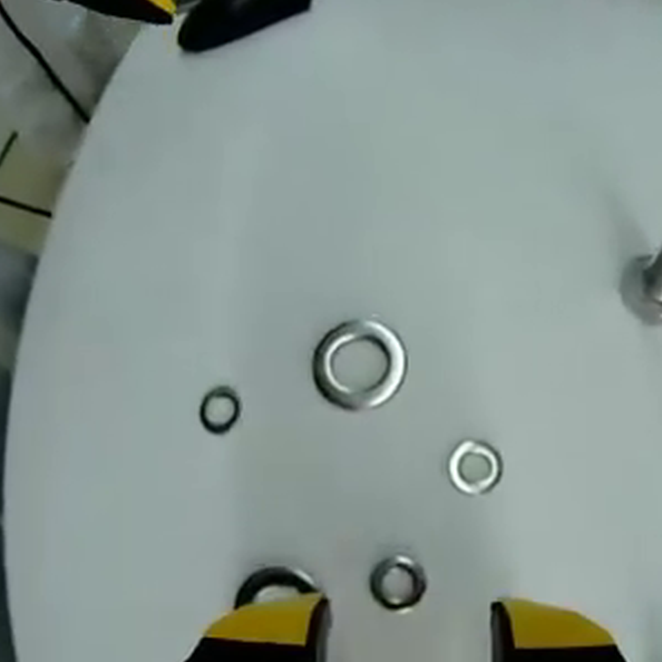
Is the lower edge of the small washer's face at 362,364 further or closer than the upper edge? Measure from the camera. Closer
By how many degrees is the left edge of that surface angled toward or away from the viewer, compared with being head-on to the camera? 6 degrees away
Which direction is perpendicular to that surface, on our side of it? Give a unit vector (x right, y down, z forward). (-0.16, -0.44, -0.89)
